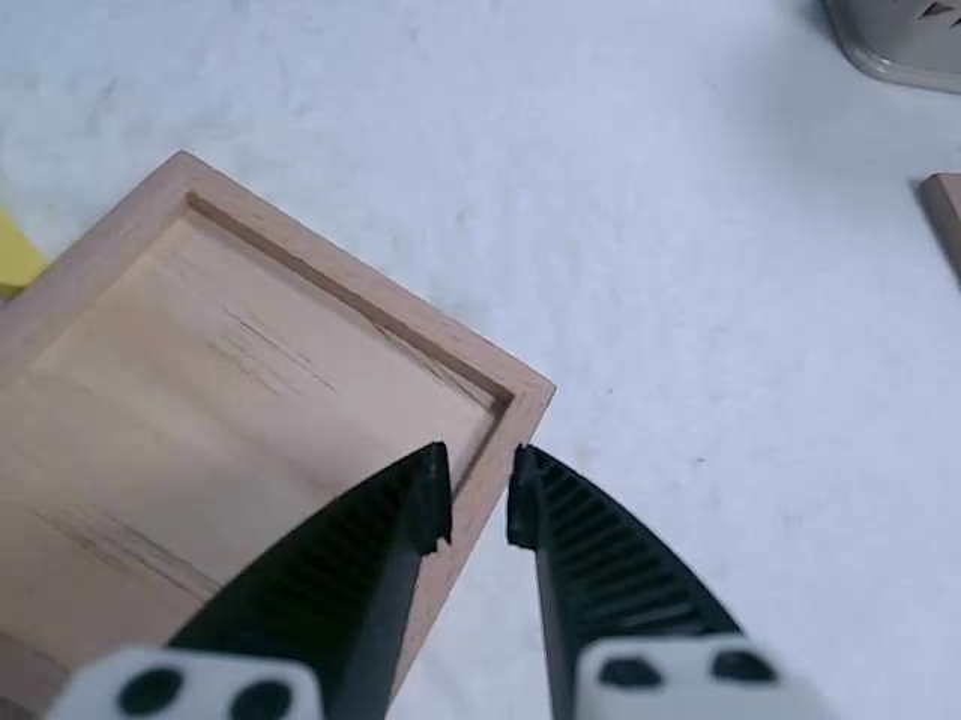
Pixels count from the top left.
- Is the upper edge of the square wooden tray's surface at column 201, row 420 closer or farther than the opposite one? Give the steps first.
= Normal (right, down, forward): (0.24, -0.41, -0.88)
Result: farther
